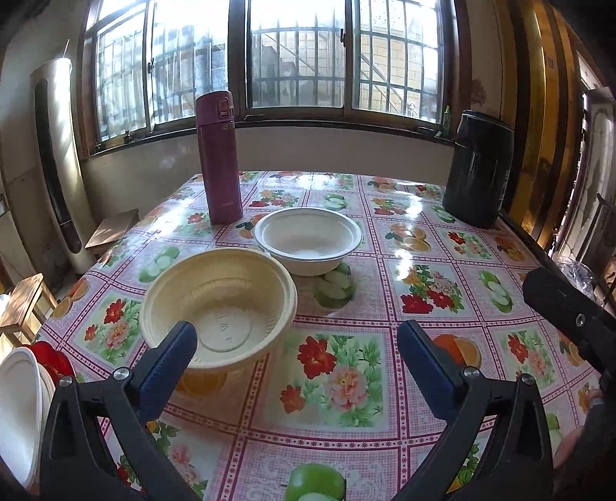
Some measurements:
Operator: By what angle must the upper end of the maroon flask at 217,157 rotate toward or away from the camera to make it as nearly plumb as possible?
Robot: Turn it away from the camera by 2 degrees
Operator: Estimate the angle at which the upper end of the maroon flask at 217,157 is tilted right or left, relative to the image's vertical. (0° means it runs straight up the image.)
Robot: Left by 7 degrees
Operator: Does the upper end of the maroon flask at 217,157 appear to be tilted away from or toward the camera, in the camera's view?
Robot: Toward
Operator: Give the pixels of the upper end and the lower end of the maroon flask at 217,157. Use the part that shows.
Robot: 211,92 and 227,223
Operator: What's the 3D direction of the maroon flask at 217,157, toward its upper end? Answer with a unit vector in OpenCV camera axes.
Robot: (0.02, -0.80, -0.60)
